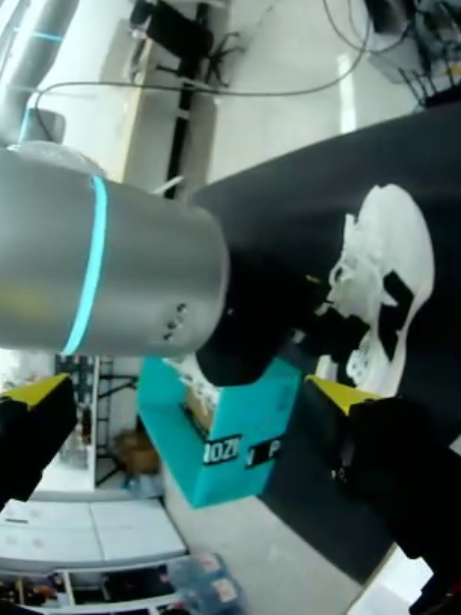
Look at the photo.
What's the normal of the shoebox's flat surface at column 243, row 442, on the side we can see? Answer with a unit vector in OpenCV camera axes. (0.51, 0.22, -0.83)
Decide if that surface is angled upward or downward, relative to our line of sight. down
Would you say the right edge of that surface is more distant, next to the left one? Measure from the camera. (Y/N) Y
